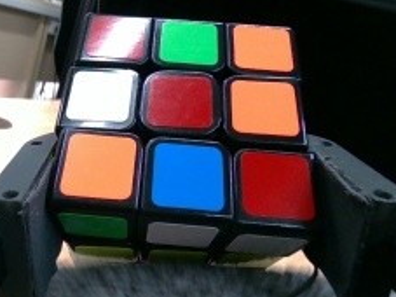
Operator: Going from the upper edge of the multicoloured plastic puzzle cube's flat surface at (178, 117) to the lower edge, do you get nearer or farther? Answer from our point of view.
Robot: Nearer.
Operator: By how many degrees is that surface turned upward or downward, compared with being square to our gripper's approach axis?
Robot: Up by 44°.
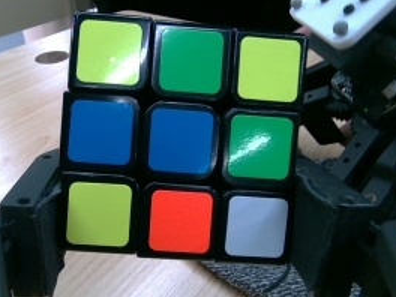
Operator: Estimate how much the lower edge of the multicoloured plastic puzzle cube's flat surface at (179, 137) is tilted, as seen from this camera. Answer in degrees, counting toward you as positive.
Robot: 4
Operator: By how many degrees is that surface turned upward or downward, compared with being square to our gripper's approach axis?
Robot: Up by 17°.
